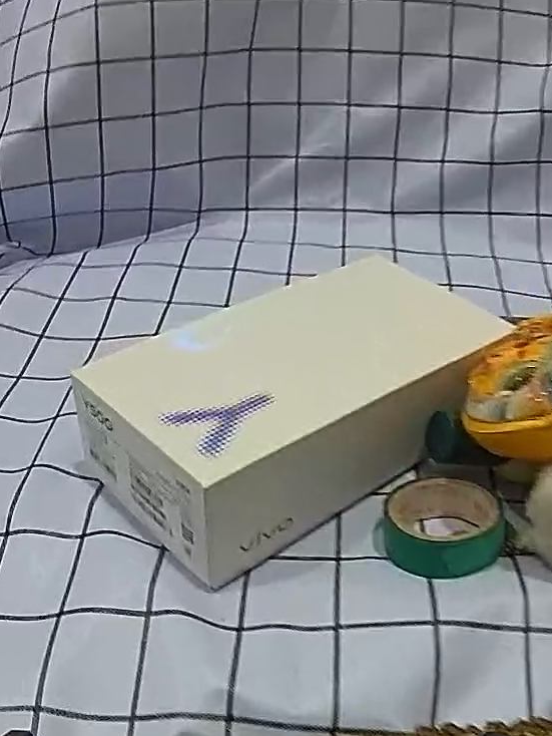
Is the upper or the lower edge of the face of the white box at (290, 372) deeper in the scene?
the upper edge
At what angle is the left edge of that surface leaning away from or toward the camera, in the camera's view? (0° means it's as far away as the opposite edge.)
5 degrees toward the camera
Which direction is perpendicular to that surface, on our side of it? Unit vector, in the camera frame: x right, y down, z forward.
[0.03, -0.83, -0.55]
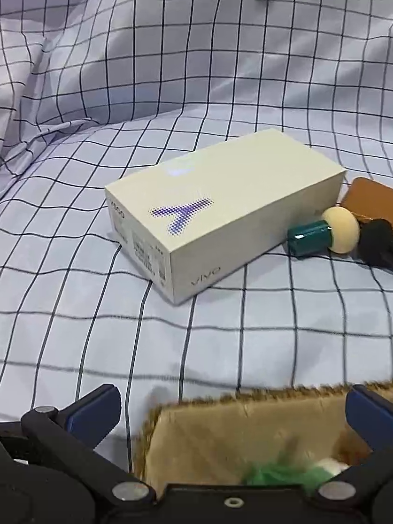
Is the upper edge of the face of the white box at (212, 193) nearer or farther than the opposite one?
farther
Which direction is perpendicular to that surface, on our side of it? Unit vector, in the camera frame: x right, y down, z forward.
[0.00, -0.68, -0.73]
